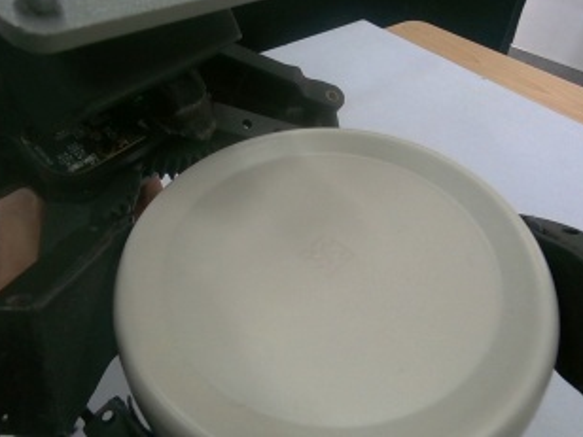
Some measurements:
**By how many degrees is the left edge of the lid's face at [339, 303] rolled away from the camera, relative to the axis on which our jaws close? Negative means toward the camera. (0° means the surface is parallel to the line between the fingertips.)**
1

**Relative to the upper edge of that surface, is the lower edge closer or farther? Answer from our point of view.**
closer

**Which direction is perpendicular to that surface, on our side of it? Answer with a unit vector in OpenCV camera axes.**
x=0.00, y=-0.66, z=-0.75

